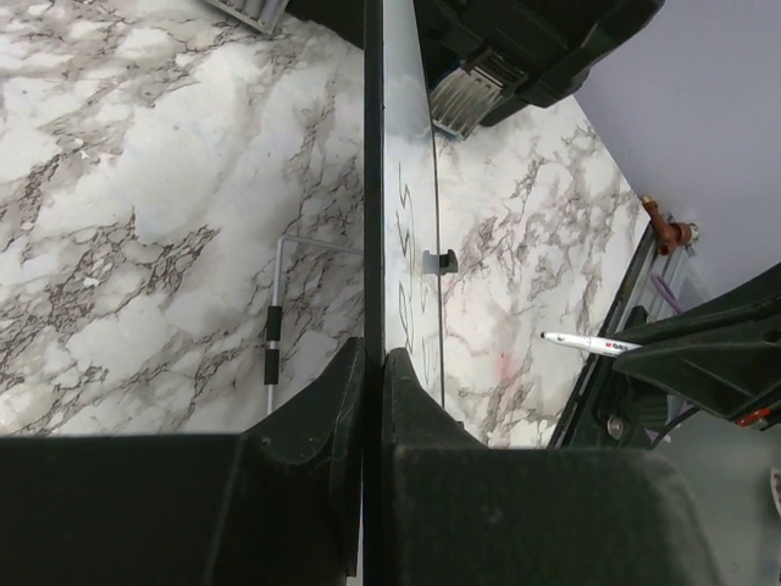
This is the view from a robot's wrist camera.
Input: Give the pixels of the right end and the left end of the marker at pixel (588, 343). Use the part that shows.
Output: (639, 352) and (541, 336)
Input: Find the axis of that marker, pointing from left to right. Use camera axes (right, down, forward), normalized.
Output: x=0.99, y=0.16, z=0.05
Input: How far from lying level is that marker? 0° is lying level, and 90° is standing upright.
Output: 28°
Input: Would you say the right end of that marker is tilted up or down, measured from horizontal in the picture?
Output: Down
